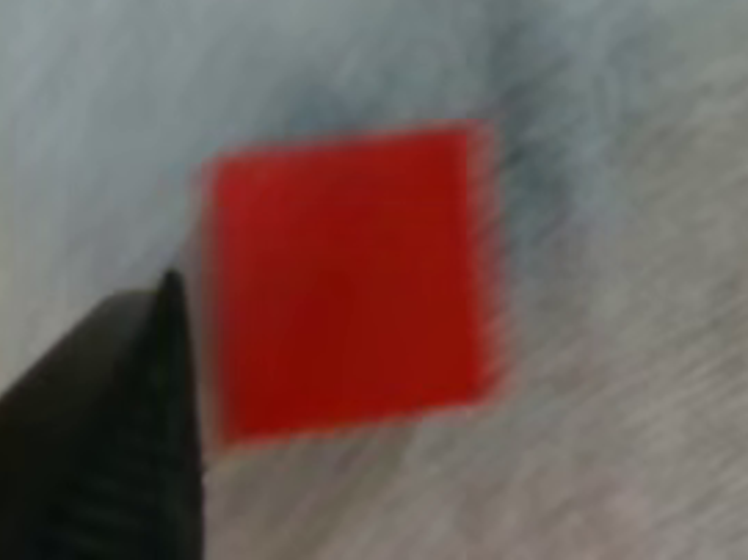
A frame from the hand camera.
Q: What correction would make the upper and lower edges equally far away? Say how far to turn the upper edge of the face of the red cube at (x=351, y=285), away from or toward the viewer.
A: Turn it 6° away from the viewer
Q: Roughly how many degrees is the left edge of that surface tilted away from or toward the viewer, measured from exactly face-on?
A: 2° toward
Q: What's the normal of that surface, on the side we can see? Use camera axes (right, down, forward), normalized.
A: [0.05, 0.11, -0.99]
